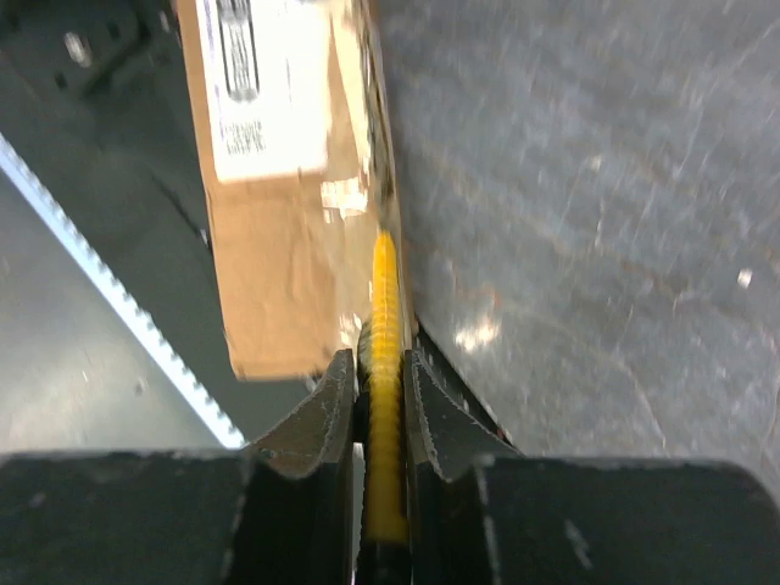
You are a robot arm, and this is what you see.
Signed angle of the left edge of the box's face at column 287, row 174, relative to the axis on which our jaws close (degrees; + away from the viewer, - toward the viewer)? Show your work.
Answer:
Normal (right, down, forward): x=-0.06, y=0.06, z=-1.00
Line between the fingertips: x=1.00, y=-0.01, z=0.01
Result: 4
